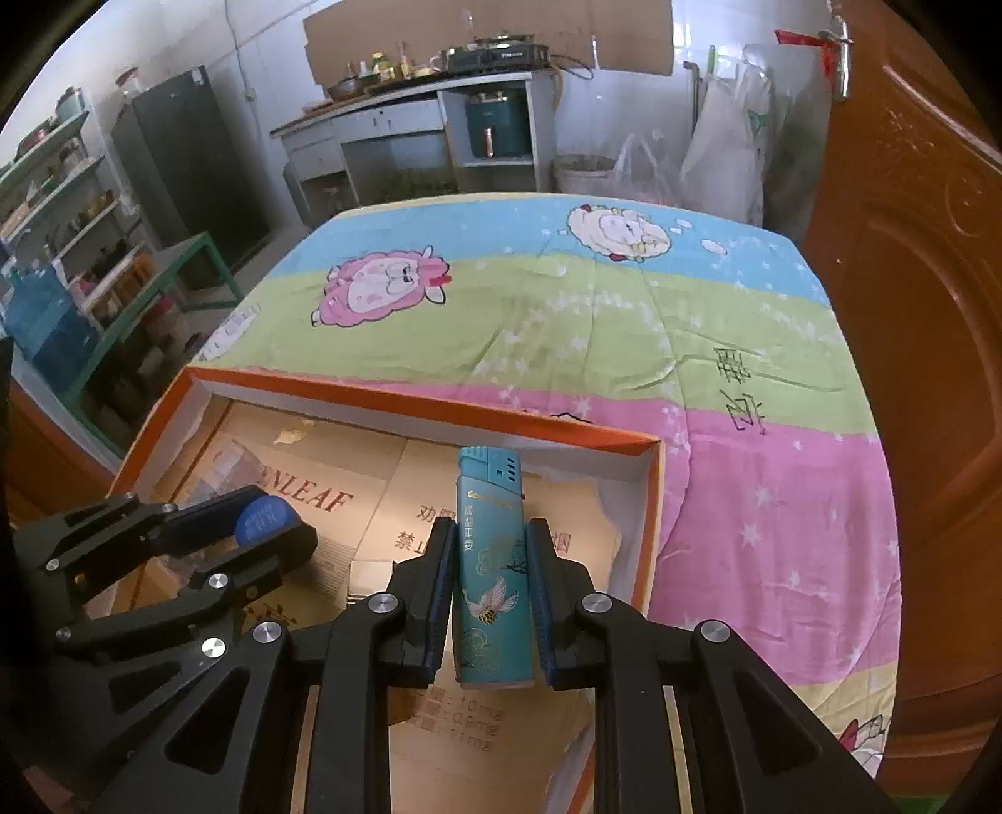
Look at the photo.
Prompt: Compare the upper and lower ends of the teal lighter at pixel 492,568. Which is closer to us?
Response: Lower.

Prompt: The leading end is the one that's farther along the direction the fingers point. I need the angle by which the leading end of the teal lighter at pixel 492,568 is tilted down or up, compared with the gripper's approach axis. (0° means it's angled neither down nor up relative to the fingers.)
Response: Up by 39°.

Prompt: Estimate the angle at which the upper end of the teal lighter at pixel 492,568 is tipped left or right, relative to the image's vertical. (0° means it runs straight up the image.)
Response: Left by 3°.

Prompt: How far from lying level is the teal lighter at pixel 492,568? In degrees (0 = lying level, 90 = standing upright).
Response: 0°.

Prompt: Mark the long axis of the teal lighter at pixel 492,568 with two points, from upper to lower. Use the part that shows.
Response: 487,446 and 498,688

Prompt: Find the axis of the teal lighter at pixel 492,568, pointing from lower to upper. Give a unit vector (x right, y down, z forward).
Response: (-0.05, -0.77, 0.63)

